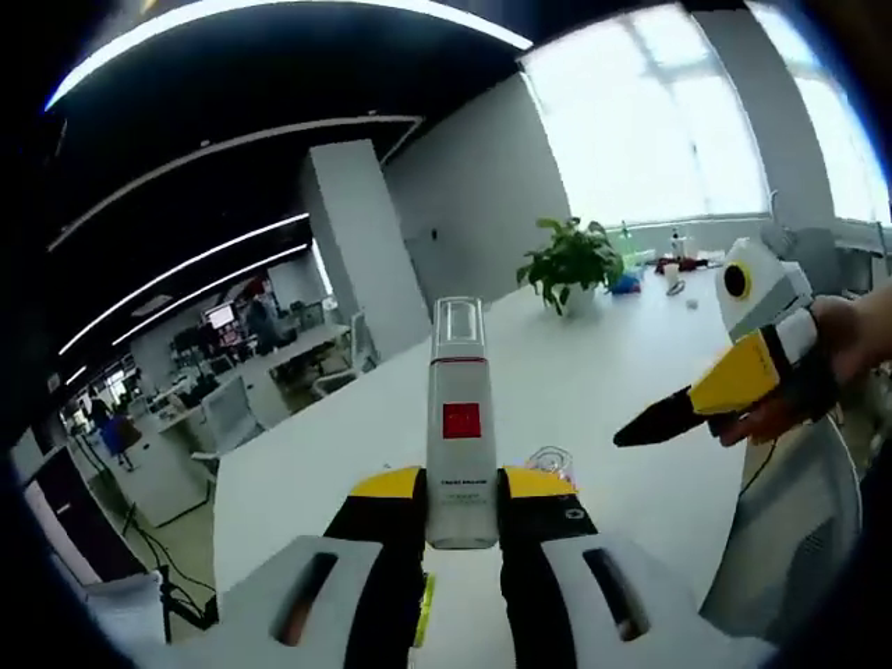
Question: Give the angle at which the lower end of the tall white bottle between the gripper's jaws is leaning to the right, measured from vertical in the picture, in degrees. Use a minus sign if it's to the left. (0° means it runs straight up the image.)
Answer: 0

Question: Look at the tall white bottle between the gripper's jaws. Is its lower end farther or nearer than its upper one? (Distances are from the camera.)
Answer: nearer

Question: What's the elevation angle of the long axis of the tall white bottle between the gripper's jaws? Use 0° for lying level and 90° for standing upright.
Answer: 33°

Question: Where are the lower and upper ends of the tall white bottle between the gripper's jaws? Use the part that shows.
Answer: column 460, row 548 and column 461, row 297

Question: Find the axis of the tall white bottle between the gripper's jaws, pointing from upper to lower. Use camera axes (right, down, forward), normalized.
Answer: (-0.03, 0.81, -0.59)

